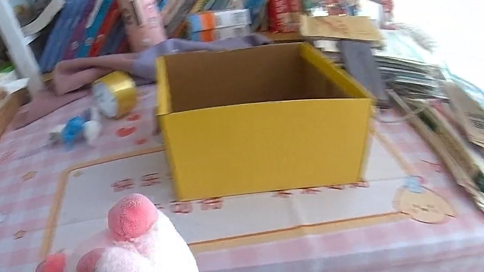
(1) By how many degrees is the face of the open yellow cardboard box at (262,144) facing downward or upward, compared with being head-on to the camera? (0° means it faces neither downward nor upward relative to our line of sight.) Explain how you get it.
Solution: Normal (right, down, forward): (0.20, 0.52, -0.83)
Result: 34 deg down.
